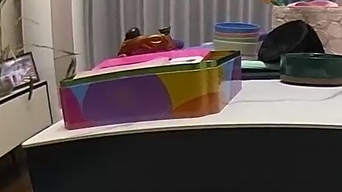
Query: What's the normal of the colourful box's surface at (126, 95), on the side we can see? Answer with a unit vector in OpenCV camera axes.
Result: x=-0.32, y=0.18, z=-0.93
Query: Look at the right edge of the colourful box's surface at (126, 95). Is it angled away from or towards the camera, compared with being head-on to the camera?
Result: Towards.
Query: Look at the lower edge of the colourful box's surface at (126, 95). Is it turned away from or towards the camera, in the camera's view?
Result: Away.
